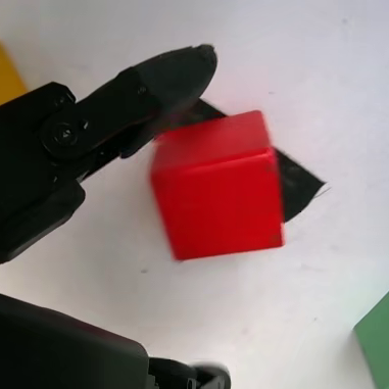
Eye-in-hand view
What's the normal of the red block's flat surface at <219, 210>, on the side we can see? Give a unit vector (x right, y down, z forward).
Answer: [-0.06, 0.55, -0.83]
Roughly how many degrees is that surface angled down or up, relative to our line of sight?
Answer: 36 deg down
